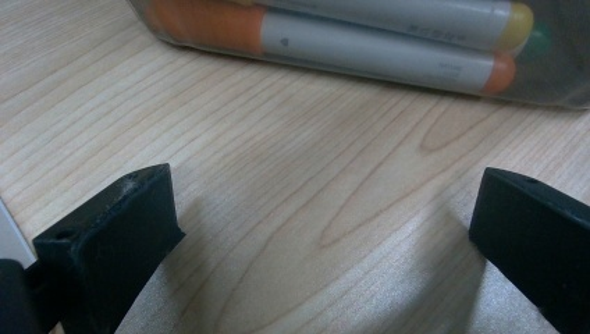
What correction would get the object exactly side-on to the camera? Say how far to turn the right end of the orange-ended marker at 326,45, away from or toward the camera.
0 degrees.
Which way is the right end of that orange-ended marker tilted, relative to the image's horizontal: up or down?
Down.
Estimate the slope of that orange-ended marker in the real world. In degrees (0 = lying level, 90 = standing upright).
1 degree.
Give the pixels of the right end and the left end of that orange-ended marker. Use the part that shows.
513,76 and 145,16
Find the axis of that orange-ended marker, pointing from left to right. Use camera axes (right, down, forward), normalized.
x=0.98, y=0.17, z=-0.04
